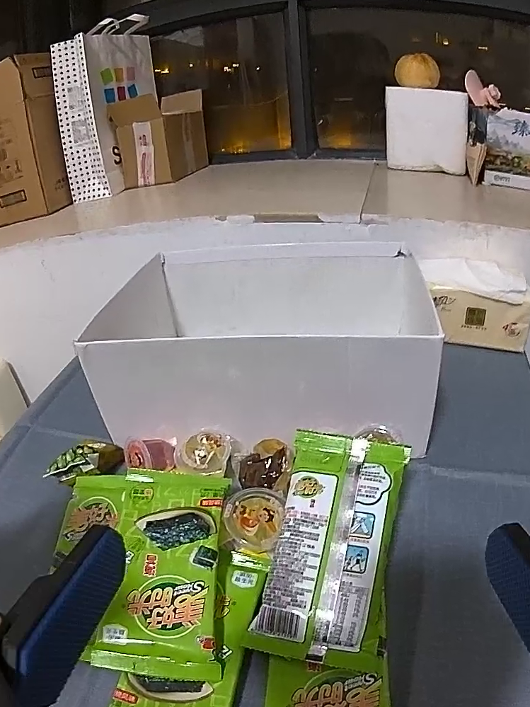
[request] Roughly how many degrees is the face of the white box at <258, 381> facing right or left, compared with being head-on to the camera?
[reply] 11 deg left
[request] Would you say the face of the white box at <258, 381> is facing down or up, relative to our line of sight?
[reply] down
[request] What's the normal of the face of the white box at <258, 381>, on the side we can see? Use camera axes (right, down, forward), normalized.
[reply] x=-0.14, y=0.55, z=-0.82
